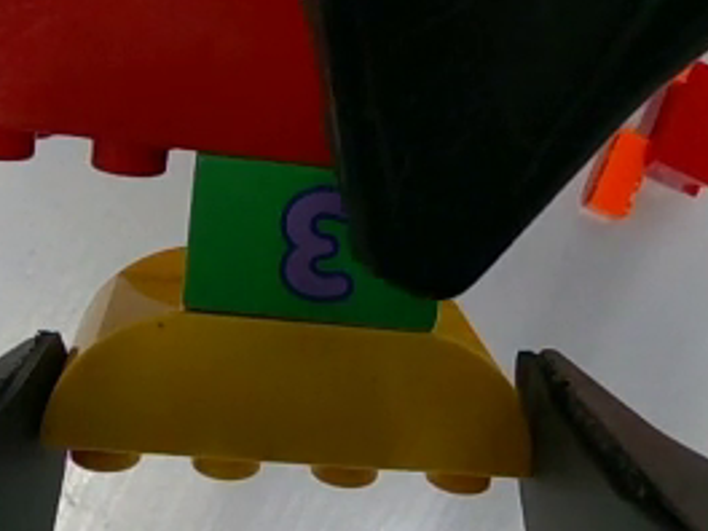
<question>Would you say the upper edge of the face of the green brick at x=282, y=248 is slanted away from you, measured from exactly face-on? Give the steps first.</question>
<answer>Normal (right, down, forward): x=0.10, y=0.25, z=-0.96
Result: no</answer>
